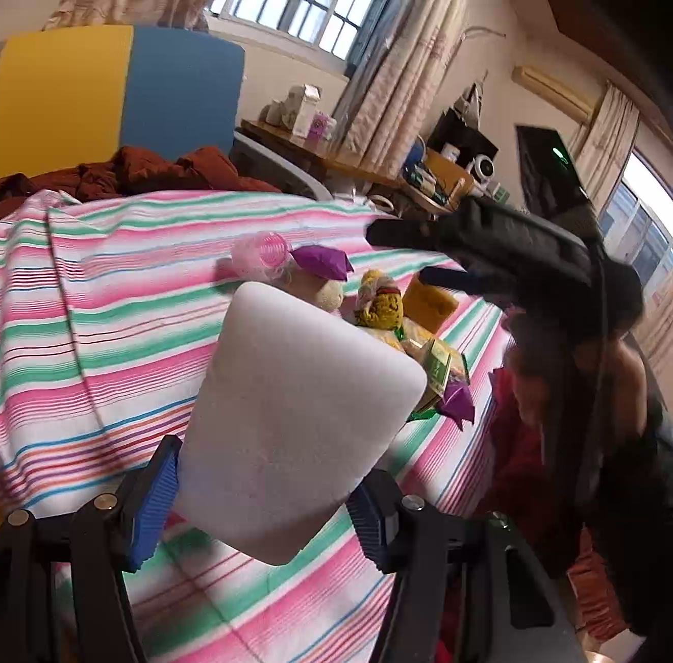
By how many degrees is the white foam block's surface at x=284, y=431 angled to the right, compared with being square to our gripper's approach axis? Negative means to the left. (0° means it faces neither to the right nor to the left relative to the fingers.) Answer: -18
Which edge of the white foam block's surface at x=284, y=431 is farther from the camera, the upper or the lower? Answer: lower
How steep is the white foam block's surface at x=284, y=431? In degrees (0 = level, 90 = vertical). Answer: 64°
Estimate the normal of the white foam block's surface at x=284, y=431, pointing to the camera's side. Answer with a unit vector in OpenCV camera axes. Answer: (-0.06, 0.15, -0.99)
